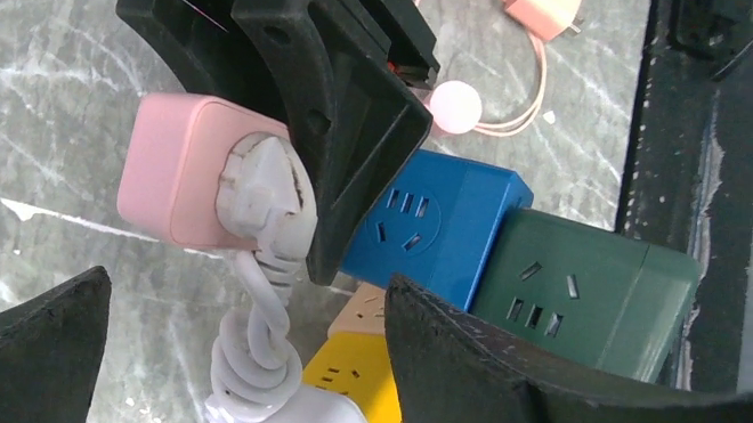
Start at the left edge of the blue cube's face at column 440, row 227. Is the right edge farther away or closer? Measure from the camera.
Closer
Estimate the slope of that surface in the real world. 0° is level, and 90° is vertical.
44 deg
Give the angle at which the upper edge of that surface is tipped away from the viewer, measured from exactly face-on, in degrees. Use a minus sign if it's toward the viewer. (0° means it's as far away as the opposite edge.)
8
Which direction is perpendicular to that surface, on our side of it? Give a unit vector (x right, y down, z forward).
x=-0.37, y=-0.16, z=-0.92
